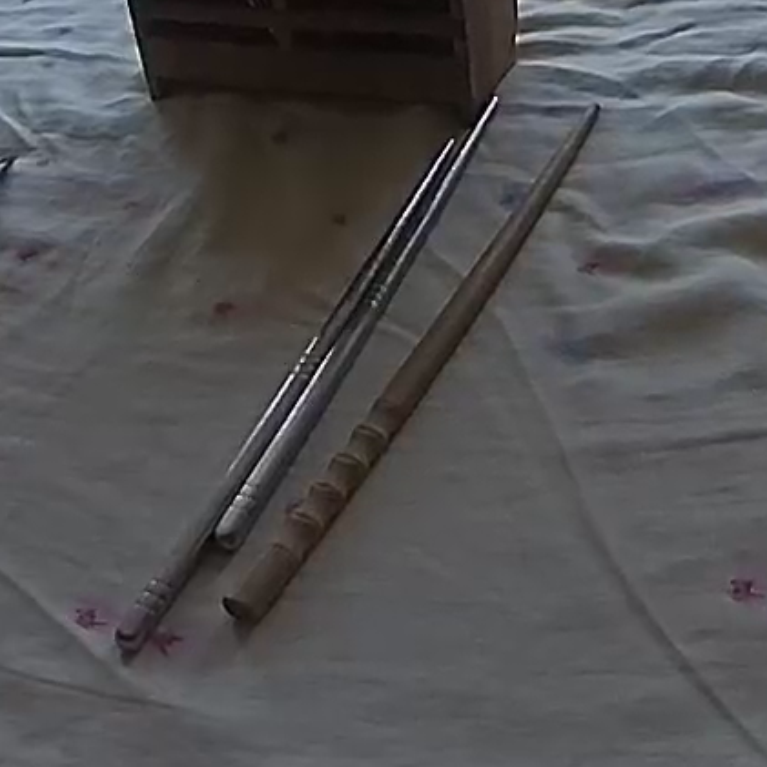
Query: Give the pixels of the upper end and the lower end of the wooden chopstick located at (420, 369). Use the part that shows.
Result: (596, 106) and (232, 620)
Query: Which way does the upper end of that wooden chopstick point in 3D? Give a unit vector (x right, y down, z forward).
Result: (0.44, -0.62, 0.65)
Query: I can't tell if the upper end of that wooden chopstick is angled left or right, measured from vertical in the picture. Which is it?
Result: right
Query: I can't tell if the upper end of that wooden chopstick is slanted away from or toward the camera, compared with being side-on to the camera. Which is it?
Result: away from the camera
